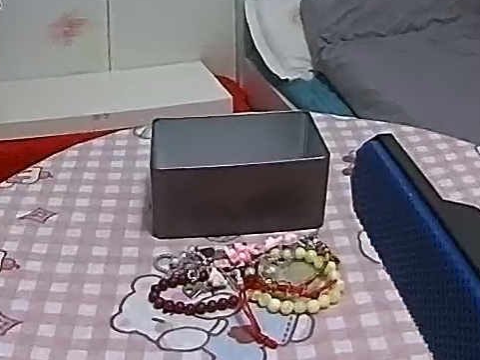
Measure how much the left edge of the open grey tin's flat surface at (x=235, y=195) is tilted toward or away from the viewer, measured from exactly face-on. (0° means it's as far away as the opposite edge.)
Toward by 8°
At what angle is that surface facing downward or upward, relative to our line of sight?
Down by 32°
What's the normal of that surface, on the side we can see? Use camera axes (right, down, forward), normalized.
(0.12, 0.50, -0.86)
